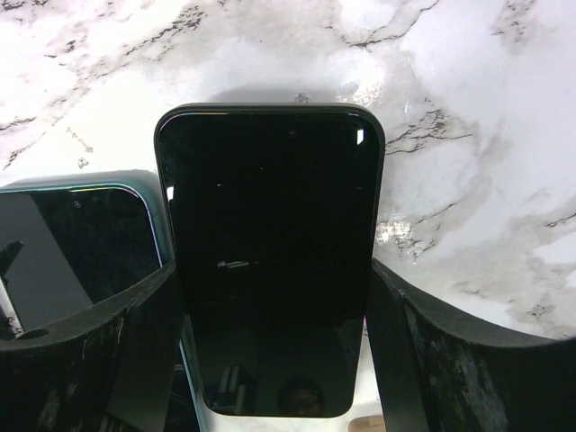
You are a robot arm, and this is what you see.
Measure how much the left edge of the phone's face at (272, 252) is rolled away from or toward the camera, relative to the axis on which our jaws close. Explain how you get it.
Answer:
Normal (right, down, forward): x=-0.03, y=0.39, z=-0.92
Line between the fingertips: x=1.00, y=-0.01, z=-0.01
Result: 2 degrees away.
